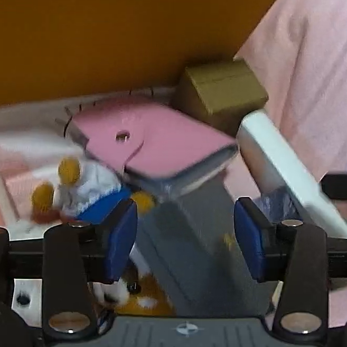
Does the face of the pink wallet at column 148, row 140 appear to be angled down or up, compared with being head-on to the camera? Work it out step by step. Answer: Normal (right, down, forward): [0.03, -0.77, -0.63]
Result: Up.
